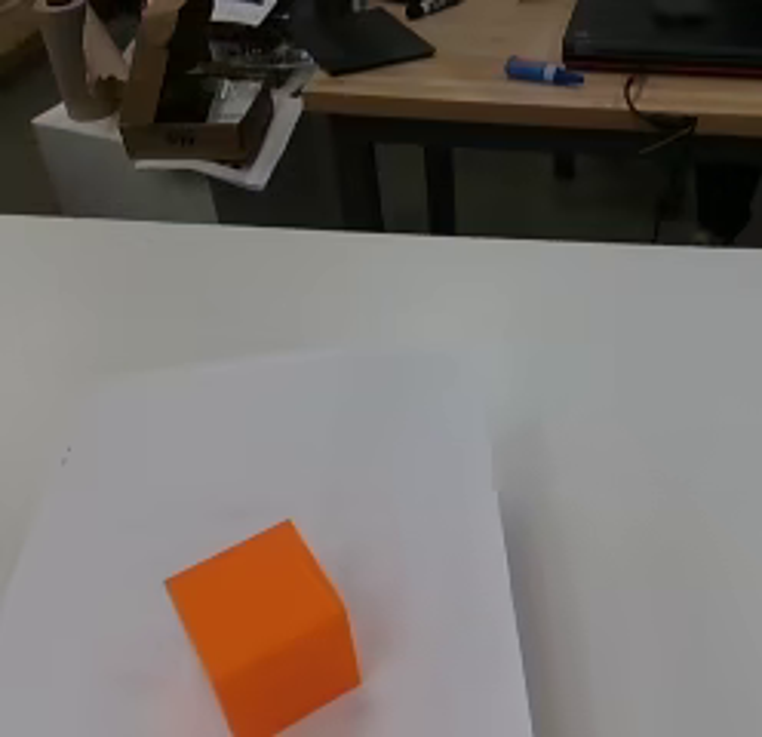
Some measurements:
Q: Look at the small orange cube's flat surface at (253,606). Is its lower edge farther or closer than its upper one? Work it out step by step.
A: Normal (right, down, forward): [-0.12, -0.73, -0.67]
Result: closer
